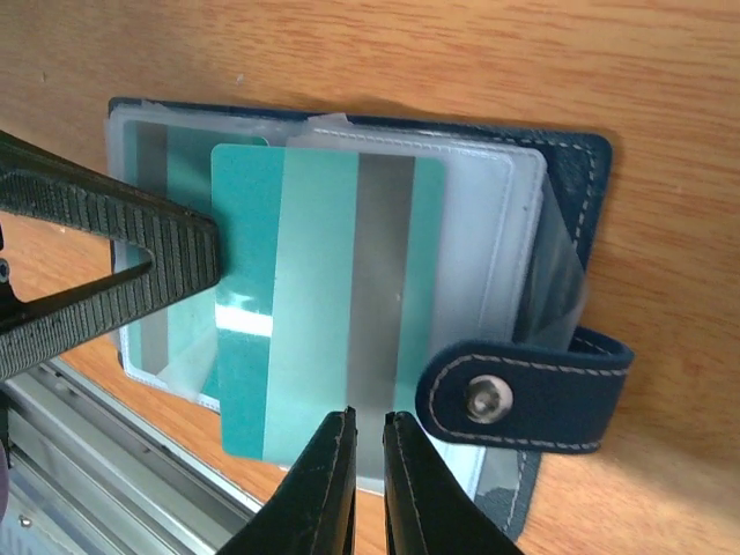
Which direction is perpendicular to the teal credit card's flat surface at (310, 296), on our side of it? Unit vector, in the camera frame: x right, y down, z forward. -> x=-0.21, y=0.19, z=-0.96
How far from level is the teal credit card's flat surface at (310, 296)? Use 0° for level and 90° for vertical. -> 16°
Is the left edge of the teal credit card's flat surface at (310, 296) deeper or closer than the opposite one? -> Deeper
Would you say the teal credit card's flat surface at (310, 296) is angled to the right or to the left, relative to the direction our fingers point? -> Left
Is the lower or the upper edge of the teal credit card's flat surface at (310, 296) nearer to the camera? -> Upper
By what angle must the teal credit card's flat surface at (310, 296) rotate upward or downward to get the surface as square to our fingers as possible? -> Turn it 15° down
